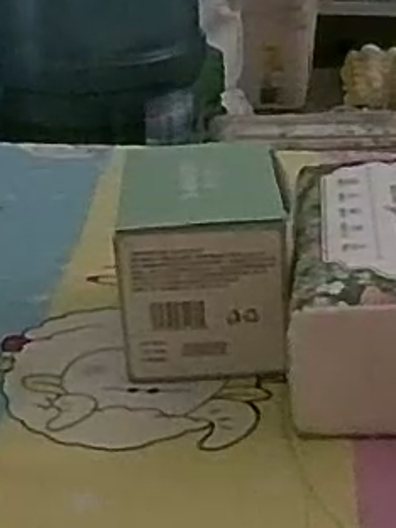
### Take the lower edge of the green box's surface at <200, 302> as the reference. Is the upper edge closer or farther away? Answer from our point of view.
Closer

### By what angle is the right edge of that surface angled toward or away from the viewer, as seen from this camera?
0 degrees

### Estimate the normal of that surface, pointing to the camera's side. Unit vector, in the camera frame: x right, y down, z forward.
(0.00, 0.39, -0.92)

